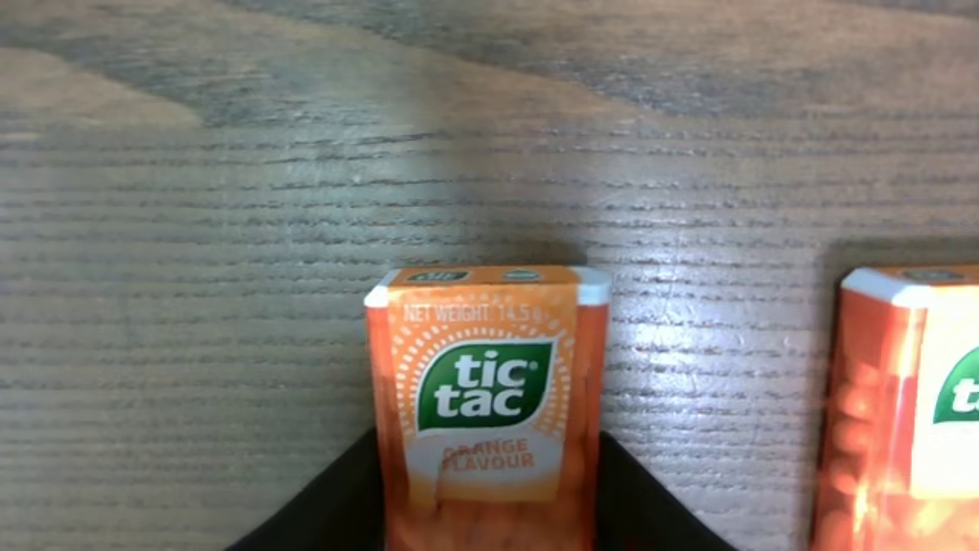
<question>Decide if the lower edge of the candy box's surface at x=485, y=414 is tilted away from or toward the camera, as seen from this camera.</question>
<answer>Away.</answer>
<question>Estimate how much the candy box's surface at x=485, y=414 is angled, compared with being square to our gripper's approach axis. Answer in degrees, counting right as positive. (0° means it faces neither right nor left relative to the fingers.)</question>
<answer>3</answer>
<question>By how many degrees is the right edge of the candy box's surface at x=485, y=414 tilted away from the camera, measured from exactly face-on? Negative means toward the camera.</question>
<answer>0</answer>
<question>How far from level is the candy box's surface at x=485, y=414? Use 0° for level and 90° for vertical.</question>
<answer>1 deg.</answer>
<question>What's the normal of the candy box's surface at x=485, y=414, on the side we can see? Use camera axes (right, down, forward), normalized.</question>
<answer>x=0.01, y=0.19, z=-0.98</answer>
